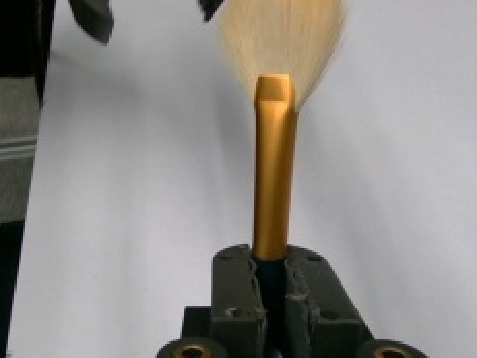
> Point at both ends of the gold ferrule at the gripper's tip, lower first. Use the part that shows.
(275, 259) and (276, 75)
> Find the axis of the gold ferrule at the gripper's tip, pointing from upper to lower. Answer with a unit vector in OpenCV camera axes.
x=0.03, y=0.97, z=0.25
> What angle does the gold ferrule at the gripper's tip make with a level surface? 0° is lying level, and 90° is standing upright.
58°
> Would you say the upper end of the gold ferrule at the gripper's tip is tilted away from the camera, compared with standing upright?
yes
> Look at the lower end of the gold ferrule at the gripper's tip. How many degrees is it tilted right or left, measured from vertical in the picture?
0°
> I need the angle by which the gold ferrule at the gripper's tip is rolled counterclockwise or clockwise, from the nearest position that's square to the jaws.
3° counterclockwise
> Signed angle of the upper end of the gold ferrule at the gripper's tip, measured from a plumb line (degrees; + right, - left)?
-2
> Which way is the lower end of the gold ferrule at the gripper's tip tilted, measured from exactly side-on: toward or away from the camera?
away from the camera
